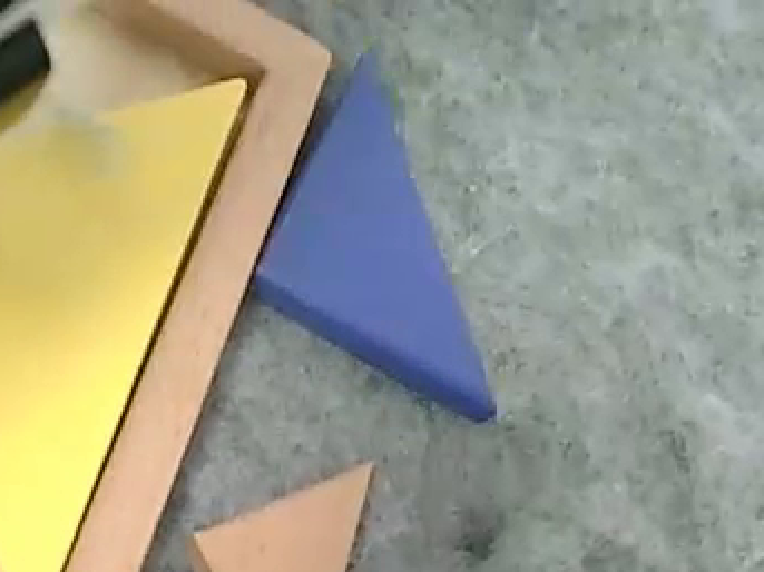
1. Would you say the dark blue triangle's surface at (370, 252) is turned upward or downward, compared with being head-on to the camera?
upward
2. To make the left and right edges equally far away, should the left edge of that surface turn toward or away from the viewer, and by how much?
turn it 25 degrees away from the viewer
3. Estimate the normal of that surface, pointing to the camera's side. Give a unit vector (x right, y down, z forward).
x=0.39, y=-0.40, z=-0.83
